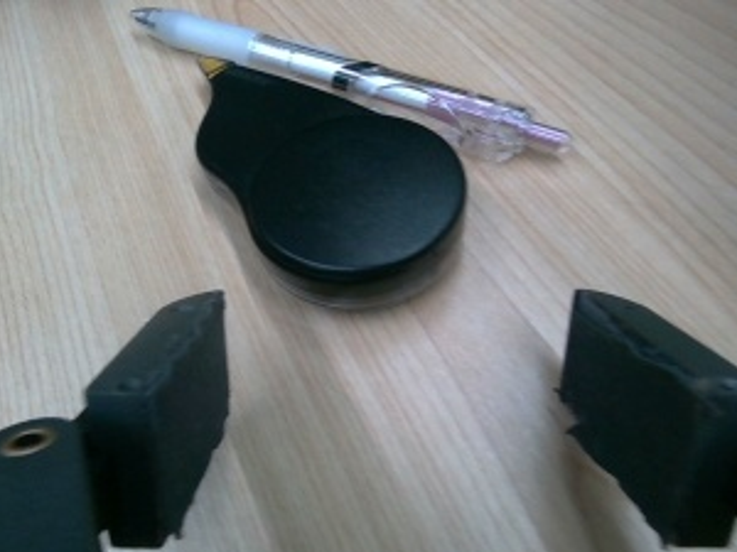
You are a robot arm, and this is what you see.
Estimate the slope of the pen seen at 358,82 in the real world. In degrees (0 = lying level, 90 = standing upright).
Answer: 1°
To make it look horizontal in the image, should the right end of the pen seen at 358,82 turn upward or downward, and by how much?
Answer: turn it up by 18°
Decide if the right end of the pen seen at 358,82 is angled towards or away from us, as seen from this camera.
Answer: towards
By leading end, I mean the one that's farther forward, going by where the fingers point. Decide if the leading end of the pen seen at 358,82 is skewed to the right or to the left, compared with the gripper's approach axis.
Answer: left
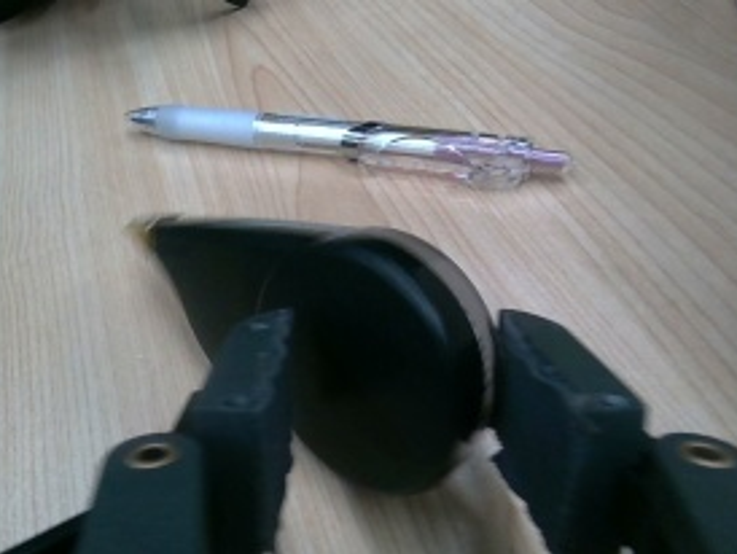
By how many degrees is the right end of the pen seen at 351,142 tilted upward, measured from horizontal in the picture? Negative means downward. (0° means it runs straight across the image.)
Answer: -8
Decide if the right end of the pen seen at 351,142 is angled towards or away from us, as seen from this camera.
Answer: towards
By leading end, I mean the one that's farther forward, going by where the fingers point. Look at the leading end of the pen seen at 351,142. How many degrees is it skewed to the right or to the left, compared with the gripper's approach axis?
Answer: left by 68°
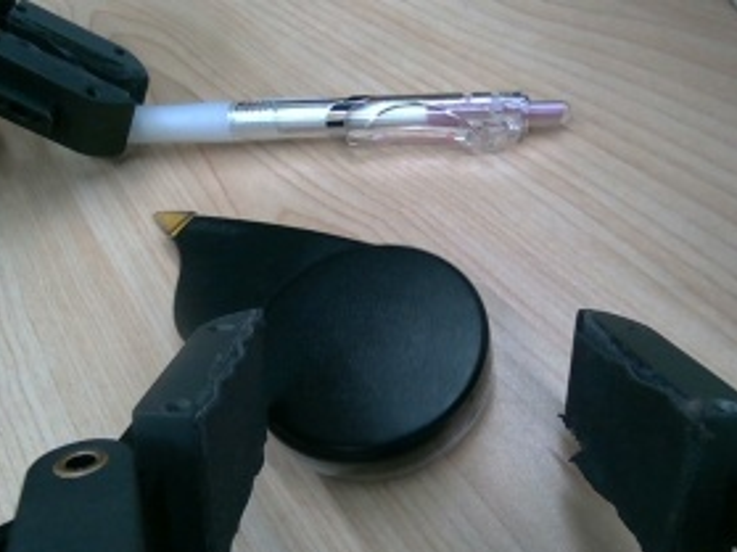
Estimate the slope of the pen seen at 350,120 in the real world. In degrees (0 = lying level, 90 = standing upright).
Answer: 3°
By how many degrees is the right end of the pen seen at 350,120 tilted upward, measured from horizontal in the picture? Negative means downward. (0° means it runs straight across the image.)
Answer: 1
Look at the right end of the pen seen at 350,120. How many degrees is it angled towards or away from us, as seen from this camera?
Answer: towards by 17°
